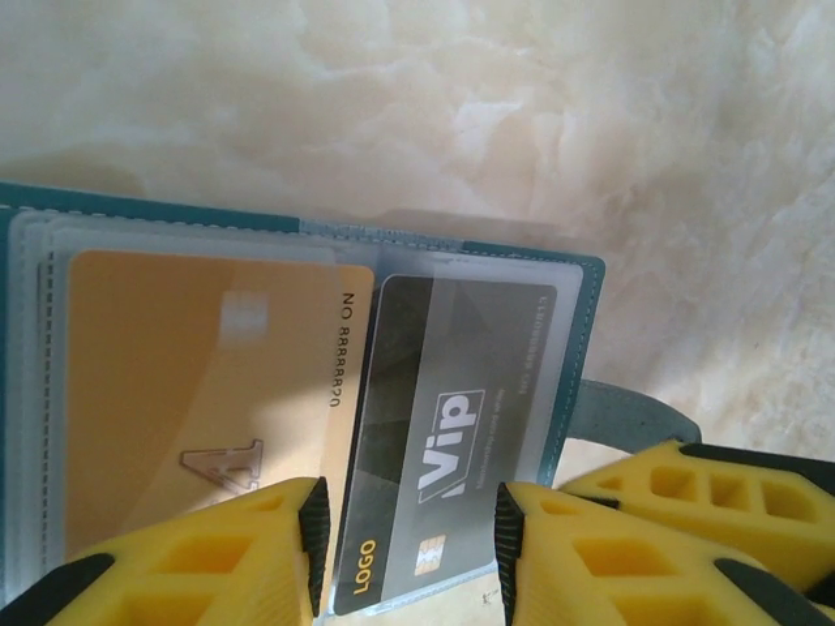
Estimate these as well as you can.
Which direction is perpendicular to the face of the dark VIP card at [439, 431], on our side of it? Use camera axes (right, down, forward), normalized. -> x=0.55, y=0.27, z=-0.79
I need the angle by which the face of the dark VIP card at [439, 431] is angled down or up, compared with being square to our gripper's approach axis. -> 7° up
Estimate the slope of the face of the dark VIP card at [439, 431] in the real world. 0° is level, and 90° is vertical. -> 2°
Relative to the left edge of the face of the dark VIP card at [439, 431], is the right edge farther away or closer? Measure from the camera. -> Farther away
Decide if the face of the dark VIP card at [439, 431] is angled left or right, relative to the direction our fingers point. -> Right
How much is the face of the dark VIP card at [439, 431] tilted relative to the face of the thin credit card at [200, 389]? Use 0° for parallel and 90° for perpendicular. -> 4°
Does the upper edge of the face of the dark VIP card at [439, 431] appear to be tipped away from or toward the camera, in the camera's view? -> Toward the camera
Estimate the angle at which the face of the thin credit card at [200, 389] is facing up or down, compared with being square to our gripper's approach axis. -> 4° up
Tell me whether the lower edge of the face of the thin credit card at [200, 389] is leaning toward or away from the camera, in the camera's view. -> Away from the camera
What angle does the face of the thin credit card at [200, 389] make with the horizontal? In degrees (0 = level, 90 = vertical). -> 3°
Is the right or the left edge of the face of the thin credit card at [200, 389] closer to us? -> The left edge
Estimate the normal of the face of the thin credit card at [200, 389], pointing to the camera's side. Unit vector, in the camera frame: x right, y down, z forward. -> x=0.60, y=0.30, z=-0.74
